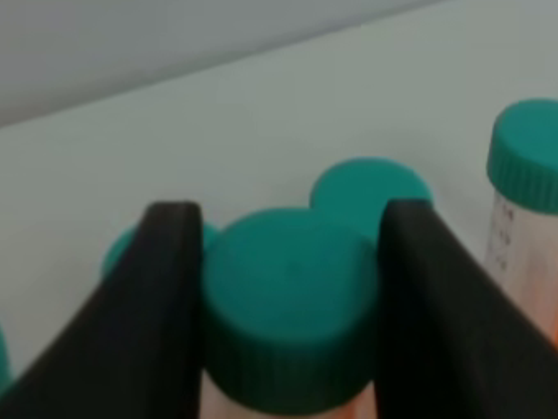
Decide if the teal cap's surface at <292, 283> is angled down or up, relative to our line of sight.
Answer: up
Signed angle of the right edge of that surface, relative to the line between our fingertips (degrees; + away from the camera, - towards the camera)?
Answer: 3
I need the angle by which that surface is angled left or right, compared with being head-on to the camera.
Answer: right by 5°
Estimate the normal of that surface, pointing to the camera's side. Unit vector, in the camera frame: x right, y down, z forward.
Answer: (0.05, -0.79, -0.61)
